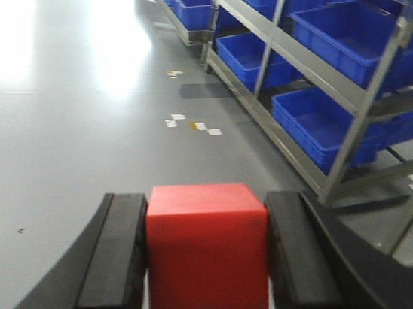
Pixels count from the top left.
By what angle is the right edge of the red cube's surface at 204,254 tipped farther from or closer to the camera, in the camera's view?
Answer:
3° farther from the camera
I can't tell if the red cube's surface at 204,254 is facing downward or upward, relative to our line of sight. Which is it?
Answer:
Downward
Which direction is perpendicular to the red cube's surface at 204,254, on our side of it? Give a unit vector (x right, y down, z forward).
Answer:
x=0.05, y=0.25, z=-0.97
